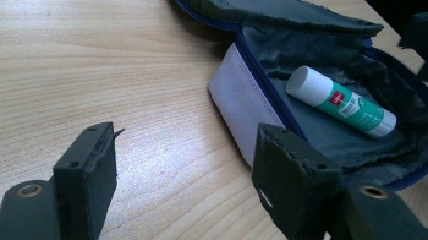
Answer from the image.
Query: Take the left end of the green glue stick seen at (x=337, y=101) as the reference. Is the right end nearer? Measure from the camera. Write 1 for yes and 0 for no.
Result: 0
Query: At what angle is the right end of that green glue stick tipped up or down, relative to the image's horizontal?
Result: 28° down.
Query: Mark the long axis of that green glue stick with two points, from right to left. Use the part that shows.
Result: (x=392, y=130) and (x=290, y=76)
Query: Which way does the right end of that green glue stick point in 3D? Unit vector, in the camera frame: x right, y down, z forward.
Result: (0.87, 0.40, 0.30)
